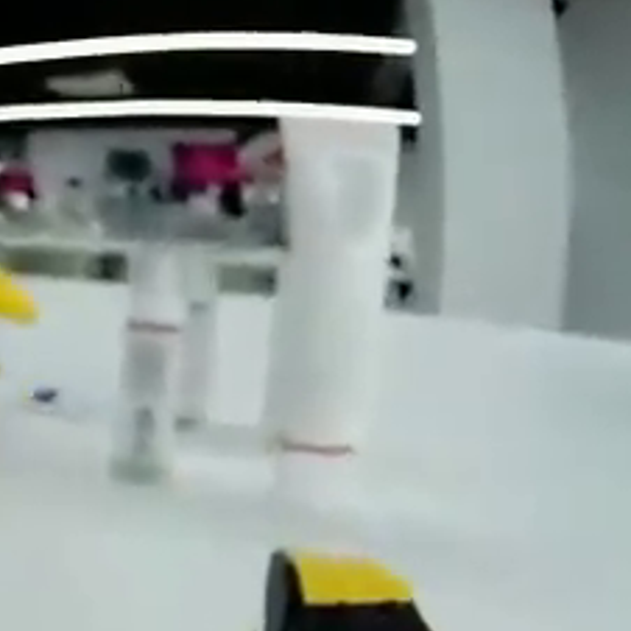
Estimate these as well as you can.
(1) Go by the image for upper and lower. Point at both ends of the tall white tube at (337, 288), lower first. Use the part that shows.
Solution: (314, 452) and (340, 122)
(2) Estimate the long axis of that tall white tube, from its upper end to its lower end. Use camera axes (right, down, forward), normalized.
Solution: [-0.10, 0.99, 0.12]
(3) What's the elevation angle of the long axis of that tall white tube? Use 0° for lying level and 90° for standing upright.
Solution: 89 deg
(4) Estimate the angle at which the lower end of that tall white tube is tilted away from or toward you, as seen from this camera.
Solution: 4 deg away
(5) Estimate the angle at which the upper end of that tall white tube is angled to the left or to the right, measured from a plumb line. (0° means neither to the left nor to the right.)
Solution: 0 deg
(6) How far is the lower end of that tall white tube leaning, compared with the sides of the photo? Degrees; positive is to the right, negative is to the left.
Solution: -5
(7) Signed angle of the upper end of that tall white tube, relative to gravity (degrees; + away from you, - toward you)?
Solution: 1
